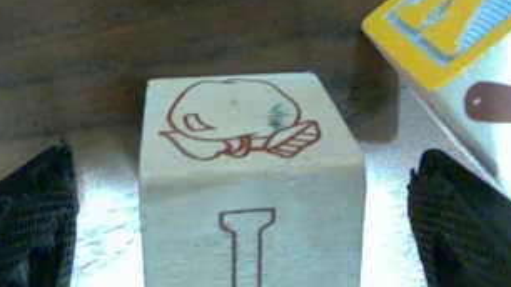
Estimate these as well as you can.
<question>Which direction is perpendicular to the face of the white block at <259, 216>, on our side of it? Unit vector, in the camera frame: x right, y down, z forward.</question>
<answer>[0.15, 0.48, -0.87]</answer>
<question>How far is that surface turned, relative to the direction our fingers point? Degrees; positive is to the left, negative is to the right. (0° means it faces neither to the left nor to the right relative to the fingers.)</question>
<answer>-8</answer>
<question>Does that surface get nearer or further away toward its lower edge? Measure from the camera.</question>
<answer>Further away.</answer>
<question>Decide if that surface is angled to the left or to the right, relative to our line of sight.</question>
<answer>Right.</answer>
